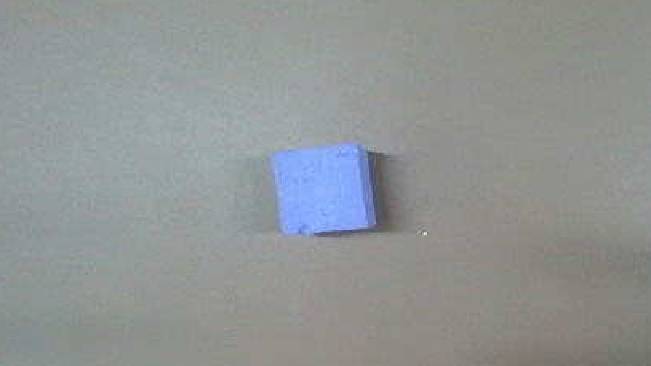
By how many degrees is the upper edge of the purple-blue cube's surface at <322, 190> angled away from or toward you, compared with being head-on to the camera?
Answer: 0 deg.
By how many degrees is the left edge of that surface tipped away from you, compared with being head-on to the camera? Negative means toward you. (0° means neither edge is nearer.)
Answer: 11
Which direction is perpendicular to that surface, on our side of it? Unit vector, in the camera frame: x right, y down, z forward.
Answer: x=-0.19, y=-0.01, z=-0.98
